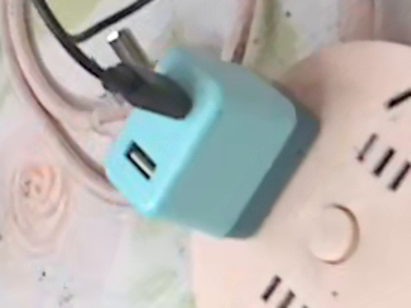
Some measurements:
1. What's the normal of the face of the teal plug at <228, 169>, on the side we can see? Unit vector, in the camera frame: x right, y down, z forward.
x=0.57, y=0.53, z=-0.63
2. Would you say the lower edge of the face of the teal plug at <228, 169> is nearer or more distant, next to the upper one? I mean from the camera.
More distant.
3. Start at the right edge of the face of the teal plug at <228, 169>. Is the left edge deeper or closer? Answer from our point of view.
Closer.
